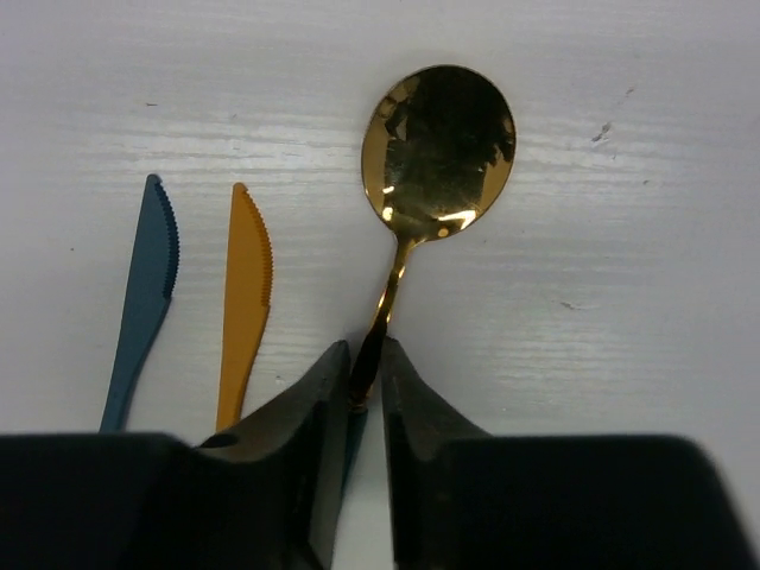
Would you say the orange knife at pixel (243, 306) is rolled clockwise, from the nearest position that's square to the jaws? yes
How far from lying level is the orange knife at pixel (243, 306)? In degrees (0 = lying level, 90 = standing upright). 0 deg
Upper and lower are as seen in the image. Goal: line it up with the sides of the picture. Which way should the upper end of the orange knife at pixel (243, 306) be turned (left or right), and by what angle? turn it 6 deg left
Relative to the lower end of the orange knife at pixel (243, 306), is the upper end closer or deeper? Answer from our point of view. closer
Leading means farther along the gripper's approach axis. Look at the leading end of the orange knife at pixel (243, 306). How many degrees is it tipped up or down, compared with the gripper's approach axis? 56 deg up
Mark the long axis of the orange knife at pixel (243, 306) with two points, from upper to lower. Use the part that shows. (256, 185) and (230, 431)
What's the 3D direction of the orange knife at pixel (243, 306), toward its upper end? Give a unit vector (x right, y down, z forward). x=0.18, y=-0.95, z=-0.27
